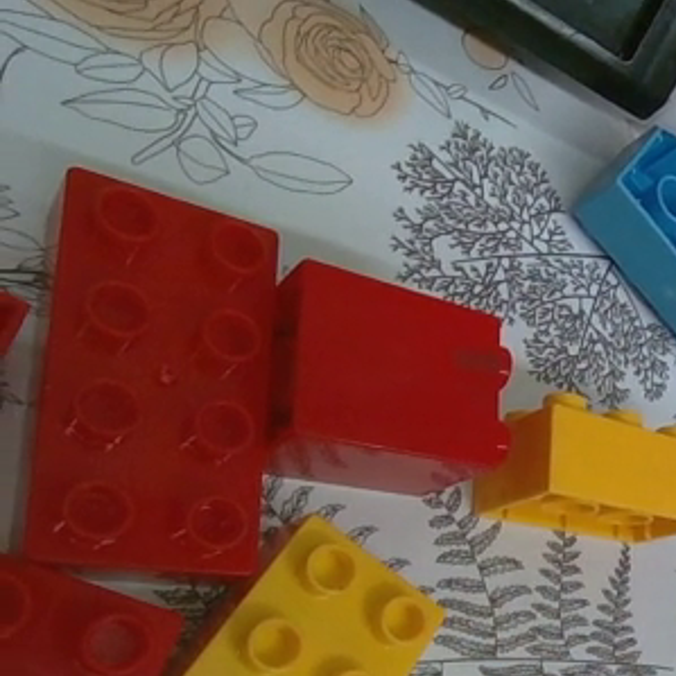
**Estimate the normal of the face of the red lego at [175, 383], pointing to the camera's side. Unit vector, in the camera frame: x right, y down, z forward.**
[0.35, -0.32, -0.88]

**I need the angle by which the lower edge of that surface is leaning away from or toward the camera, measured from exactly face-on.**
Toward by 17°

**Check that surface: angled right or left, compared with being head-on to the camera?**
Right

